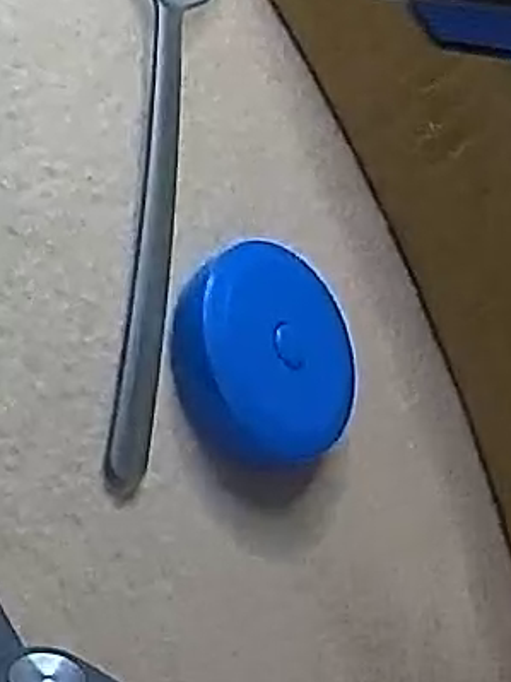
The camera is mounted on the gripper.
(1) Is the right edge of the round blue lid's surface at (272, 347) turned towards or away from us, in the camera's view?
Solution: Away.
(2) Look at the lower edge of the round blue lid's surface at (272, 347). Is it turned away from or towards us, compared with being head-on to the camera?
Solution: Towards.
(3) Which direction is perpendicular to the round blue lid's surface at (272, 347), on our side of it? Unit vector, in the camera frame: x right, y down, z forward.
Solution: [0.67, -0.31, -0.67]
